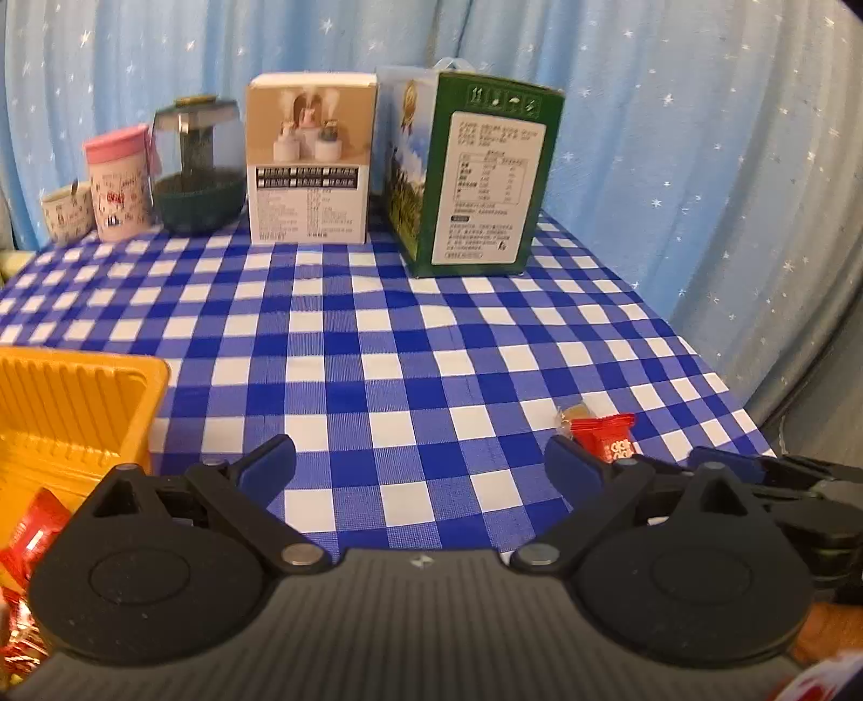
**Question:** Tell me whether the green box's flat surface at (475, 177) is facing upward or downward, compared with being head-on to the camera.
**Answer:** Down

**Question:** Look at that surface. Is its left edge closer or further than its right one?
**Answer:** Closer

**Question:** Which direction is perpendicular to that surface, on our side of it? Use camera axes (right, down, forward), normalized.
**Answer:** [0.27, 0.66, -0.70]

